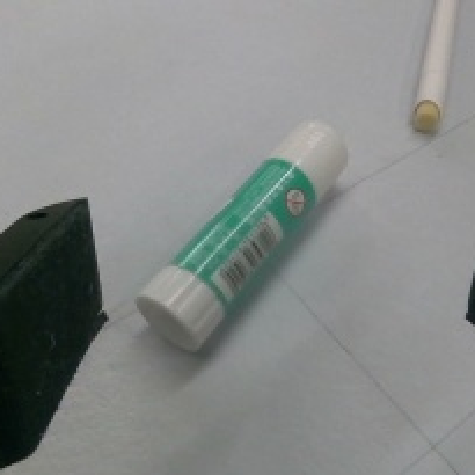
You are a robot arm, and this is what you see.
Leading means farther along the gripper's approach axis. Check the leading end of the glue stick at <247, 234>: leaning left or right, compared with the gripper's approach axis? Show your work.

Ends: upper <337, 132>; lower <160, 333>
Axis, lower to upper (right, down, forward): [0.58, -0.65, 0.48]
Fingers: [0.03, -0.22, 0.97]
Result: right

